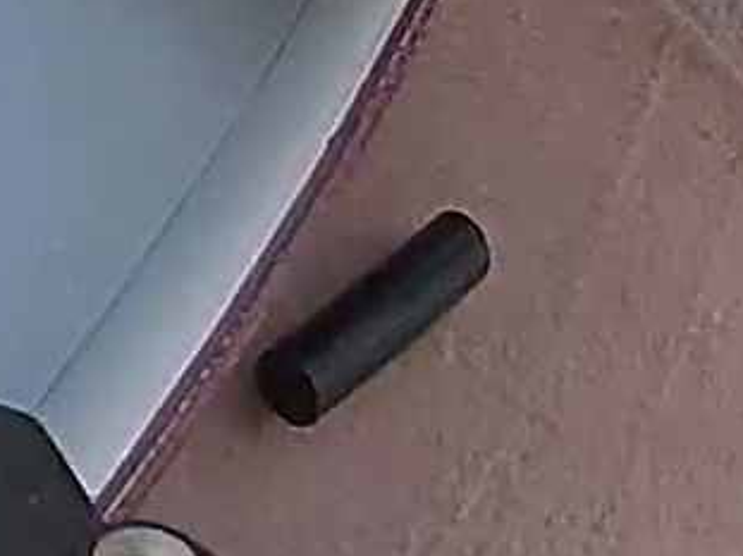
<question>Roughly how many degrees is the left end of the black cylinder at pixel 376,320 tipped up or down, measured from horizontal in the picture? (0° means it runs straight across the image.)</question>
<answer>40° down.</answer>
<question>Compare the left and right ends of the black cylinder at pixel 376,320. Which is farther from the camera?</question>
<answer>Right.</answer>
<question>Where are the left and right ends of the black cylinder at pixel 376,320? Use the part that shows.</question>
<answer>268,406 and 480,230</answer>
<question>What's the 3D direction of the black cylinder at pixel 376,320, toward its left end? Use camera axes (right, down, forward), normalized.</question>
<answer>x=-0.66, y=0.49, z=-0.56</answer>
